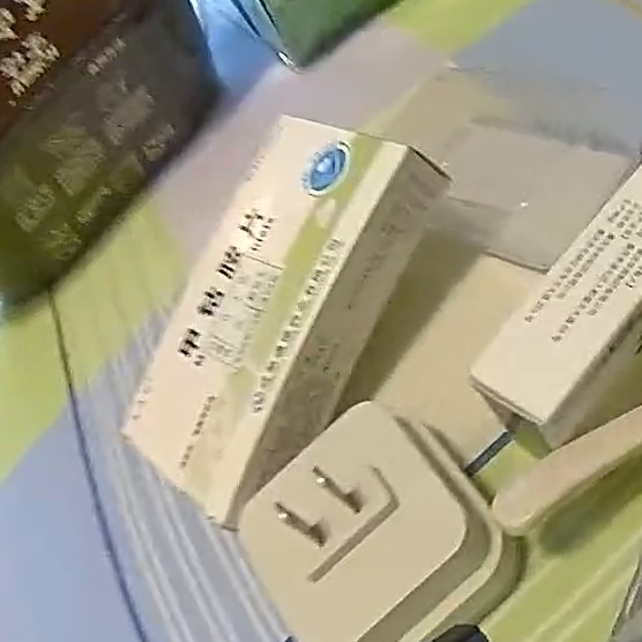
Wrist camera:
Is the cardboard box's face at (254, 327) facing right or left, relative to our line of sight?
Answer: left
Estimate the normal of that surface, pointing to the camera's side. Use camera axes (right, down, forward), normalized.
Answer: [-0.65, -0.35, -0.68]
